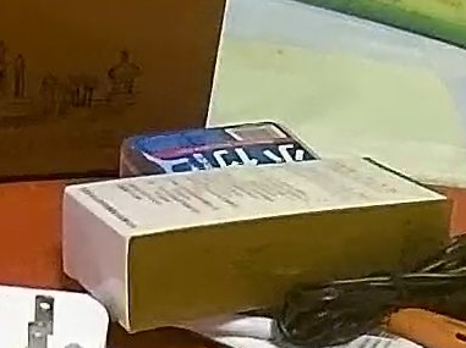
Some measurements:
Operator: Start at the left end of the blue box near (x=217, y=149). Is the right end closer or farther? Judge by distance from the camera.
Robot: Farther
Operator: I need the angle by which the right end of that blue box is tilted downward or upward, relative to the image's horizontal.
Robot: Upward by 5 degrees
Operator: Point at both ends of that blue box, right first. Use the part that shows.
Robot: (x=316, y=142) and (x=118, y=158)
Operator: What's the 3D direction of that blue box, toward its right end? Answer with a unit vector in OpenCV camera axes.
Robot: [0.91, -0.09, 0.41]
